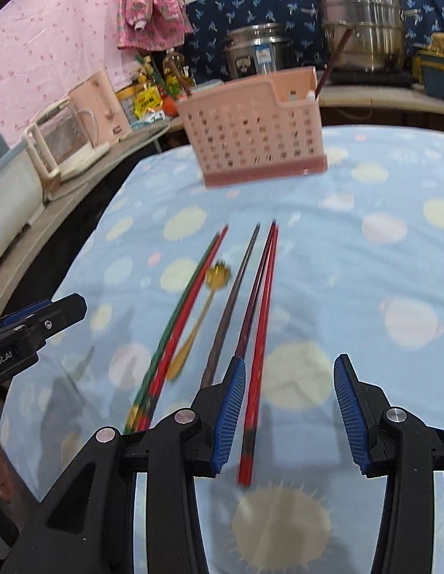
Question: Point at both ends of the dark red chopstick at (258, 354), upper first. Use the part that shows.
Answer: (277, 221) and (245, 486)

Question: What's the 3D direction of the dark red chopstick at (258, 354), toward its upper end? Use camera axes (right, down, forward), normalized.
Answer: (0.21, -0.78, 0.60)

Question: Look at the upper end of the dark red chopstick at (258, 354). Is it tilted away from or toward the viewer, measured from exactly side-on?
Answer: away from the viewer

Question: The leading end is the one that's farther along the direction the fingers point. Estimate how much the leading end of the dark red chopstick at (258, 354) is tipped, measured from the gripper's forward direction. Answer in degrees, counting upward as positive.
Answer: 38

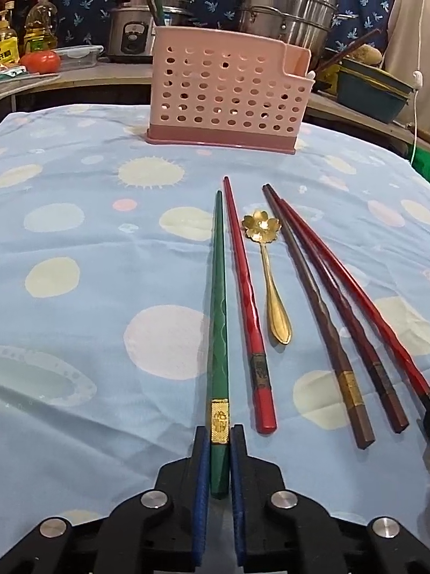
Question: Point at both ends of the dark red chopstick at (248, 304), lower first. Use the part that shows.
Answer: (268, 433) and (224, 176)

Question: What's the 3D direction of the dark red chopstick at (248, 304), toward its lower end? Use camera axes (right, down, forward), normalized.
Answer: (0.06, 0.69, -0.72)

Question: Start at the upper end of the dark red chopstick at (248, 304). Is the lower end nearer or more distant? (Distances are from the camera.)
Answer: nearer

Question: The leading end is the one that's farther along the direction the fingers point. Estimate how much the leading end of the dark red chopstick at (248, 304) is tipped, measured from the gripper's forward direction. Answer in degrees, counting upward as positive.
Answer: 39

